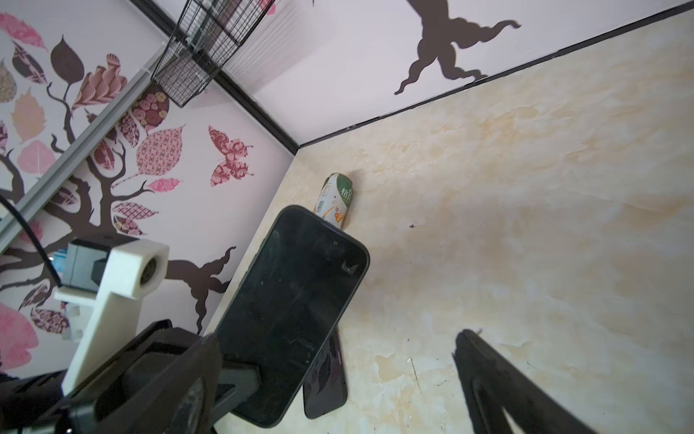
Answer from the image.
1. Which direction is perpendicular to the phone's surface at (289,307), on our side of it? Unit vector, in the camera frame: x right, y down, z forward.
(0.09, 0.14, -0.99)
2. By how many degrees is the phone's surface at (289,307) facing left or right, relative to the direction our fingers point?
right by 2°
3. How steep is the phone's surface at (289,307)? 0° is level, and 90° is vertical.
61°
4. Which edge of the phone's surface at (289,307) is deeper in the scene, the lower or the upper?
the lower edge
